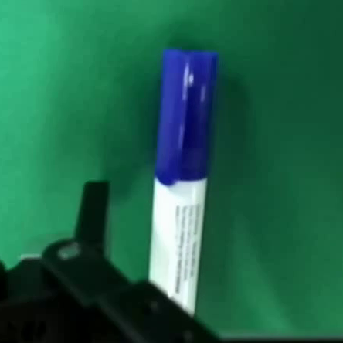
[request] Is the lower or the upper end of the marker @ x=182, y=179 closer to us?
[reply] Upper.
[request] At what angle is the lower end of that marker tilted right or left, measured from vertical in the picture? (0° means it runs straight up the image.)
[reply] Left by 4 degrees.
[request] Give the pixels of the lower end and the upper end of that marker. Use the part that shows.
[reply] x=173, y=312 and x=190, y=50
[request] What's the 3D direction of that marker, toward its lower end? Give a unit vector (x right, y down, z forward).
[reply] x=-0.05, y=0.93, z=0.36
